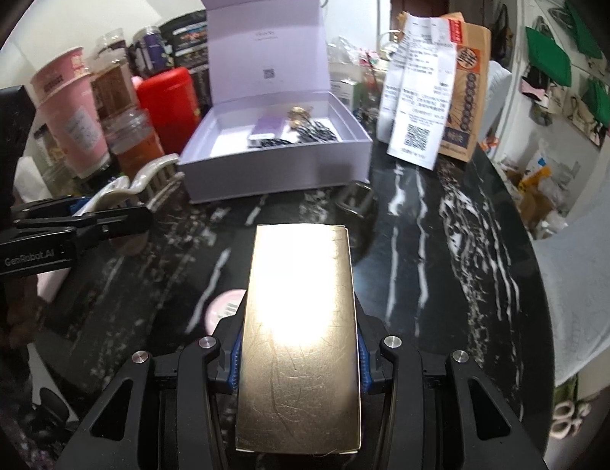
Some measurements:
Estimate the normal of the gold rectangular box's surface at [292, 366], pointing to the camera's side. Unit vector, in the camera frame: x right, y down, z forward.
(0.00, -0.64, -0.77)

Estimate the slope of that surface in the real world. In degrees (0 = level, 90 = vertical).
2°

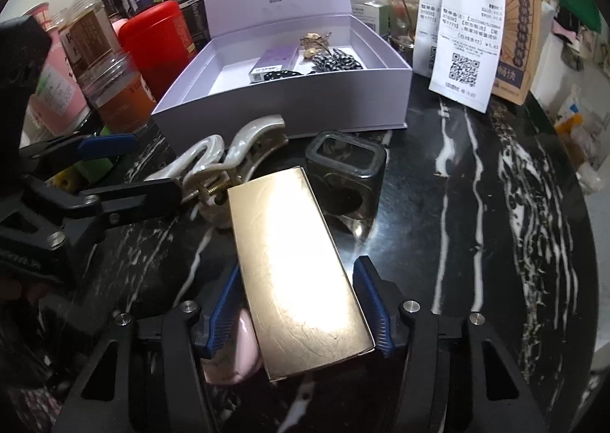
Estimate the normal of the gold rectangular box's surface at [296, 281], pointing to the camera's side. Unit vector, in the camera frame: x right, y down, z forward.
(-0.08, -0.47, -0.88)

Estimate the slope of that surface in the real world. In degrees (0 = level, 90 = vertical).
3°

